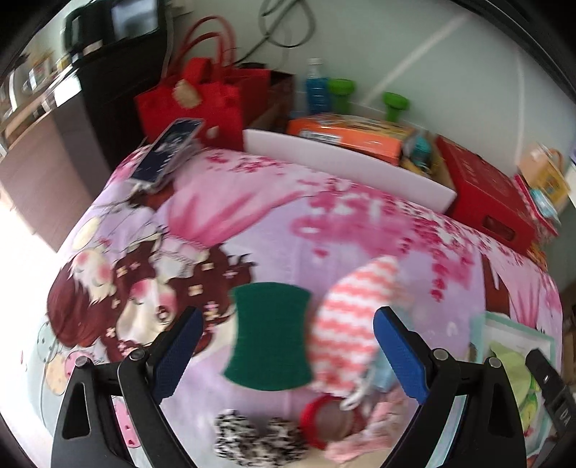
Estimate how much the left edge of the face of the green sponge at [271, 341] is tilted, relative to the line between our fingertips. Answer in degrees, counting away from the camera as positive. -3
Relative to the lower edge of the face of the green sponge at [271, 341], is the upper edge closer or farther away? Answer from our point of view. Farther away.
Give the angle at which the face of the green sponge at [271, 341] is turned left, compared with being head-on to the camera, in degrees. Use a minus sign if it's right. 0
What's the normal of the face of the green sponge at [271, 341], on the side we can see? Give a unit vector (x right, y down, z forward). (0.06, -0.60, -0.80)
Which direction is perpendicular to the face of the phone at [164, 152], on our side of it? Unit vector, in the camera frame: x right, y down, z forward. (0.01, -0.41, -0.91)
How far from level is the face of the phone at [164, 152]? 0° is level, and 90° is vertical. 13 degrees.
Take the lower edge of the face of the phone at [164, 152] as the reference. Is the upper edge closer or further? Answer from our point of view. Further.
